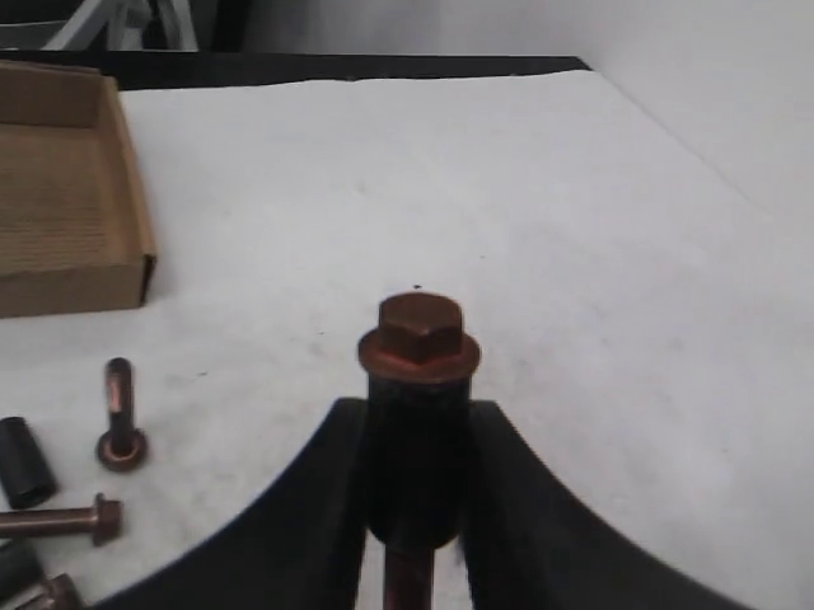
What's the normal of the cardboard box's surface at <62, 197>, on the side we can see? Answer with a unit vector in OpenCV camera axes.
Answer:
(0.36, -0.61, -0.71)
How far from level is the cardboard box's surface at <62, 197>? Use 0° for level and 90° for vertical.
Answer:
1 degree
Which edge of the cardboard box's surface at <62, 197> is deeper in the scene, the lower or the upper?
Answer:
The upper edge
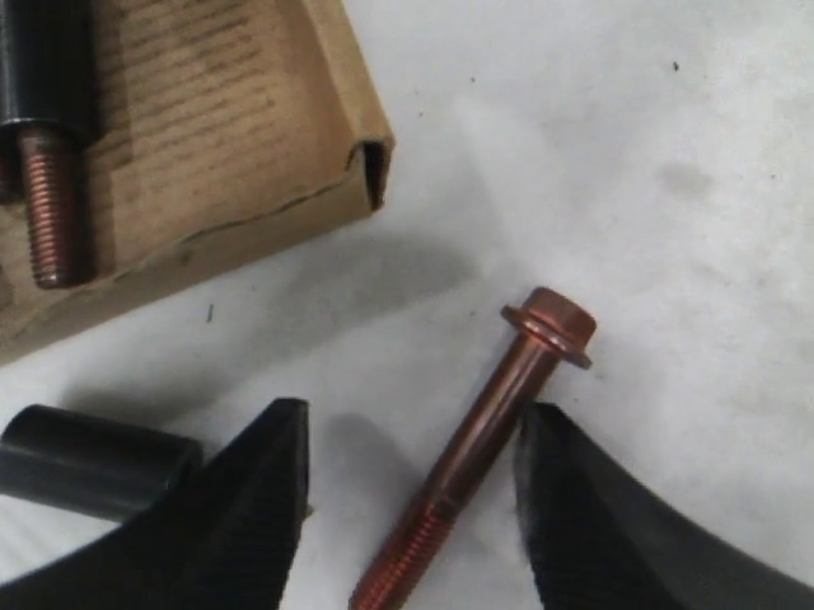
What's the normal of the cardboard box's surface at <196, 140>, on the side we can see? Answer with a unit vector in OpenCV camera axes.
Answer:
(-0.01, -0.10, -1.00)
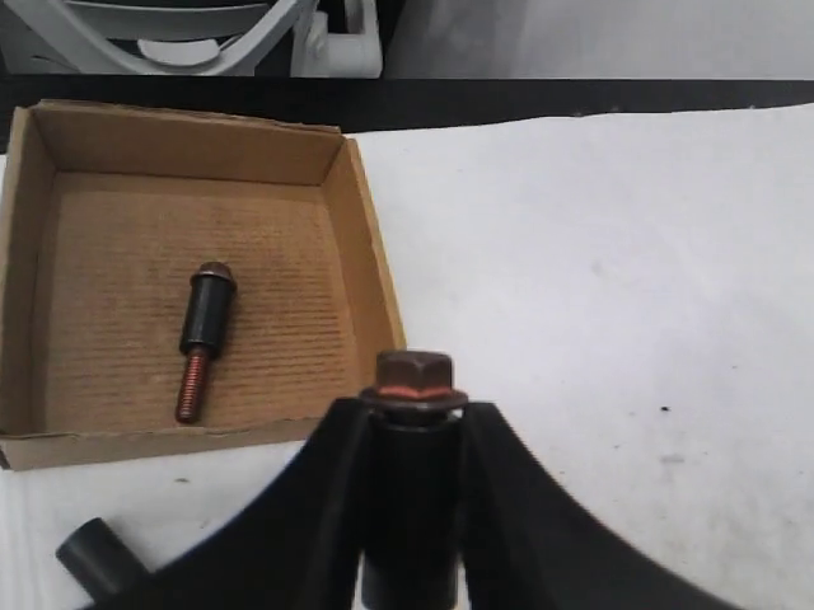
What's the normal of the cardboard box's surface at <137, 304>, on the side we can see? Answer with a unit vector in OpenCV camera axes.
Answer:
(0.33, -0.51, -0.79)
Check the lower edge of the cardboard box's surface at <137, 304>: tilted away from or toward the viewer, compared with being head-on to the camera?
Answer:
Toward the viewer
